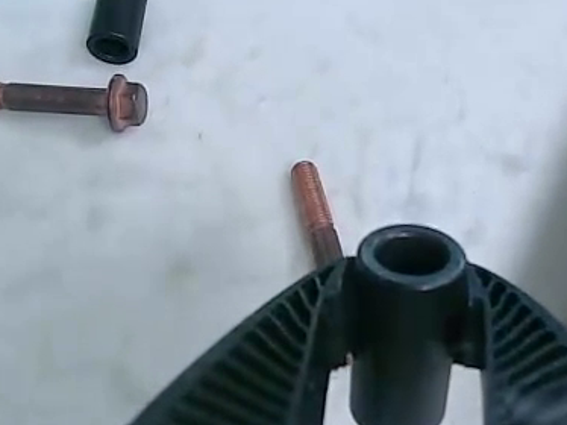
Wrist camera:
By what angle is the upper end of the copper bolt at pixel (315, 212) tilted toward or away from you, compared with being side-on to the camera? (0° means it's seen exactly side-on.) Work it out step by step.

Ends: upper (299, 161); lower (331, 263)
Axis, lower to upper (right, down, forward): (-0.24, -0.82, 0.51)
Result: 30° away

